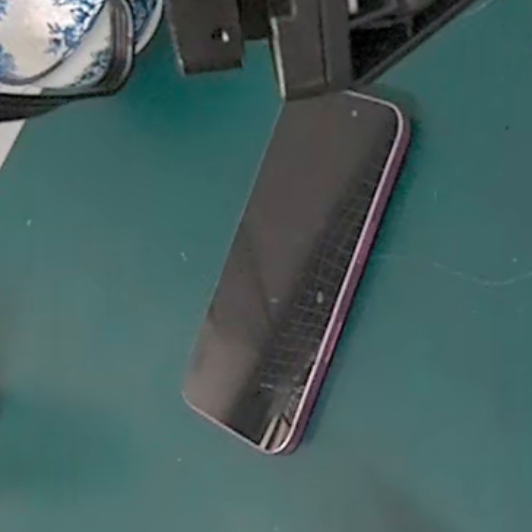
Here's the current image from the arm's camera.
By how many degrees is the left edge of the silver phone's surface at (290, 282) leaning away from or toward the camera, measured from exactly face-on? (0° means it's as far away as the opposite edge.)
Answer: away by 41°
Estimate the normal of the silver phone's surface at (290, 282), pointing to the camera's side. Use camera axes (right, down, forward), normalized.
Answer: [-0.65, -0.26, -0.71]
